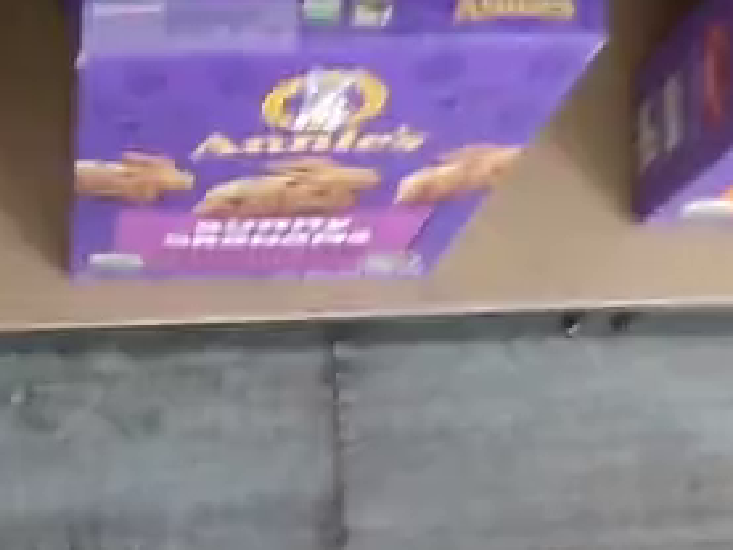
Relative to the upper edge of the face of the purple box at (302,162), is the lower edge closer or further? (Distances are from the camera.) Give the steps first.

Normal (right, down, forward): (0.06, 0.95, -0.30)
Result: further

